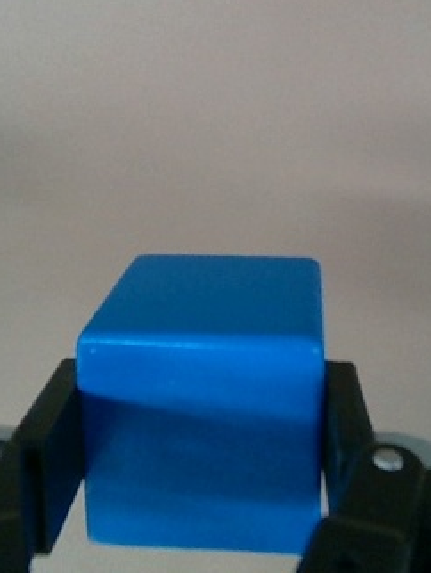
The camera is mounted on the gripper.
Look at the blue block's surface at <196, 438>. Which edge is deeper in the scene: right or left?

Left

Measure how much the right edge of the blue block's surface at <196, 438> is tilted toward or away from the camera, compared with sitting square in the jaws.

Toward by 4°

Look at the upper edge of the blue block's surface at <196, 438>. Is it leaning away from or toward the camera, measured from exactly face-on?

Toward

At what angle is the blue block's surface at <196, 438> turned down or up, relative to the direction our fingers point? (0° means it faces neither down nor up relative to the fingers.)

Down by 2°

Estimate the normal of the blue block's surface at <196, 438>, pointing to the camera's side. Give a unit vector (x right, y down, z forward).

[-0.12, 0.34, -0.93]

